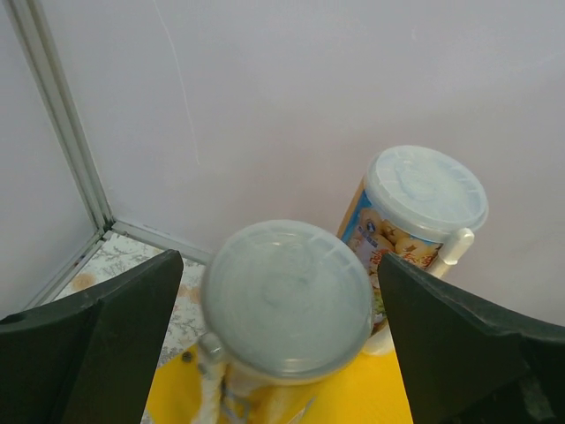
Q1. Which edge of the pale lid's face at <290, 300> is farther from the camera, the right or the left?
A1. The right edge

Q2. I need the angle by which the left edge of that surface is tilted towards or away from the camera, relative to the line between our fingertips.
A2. Towards the camera by 9 degrees

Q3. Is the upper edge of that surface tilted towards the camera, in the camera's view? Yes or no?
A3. No

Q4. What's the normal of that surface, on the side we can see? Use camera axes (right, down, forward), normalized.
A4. (0.17, -0.67, -0.73)

